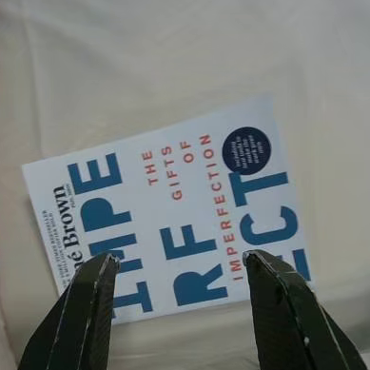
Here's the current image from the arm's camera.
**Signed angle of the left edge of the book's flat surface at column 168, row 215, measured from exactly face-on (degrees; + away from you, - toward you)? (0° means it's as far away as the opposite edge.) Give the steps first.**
Normal (right, down, forward): x=-0.07, y=-0.06, z=-1.00
Result: 7

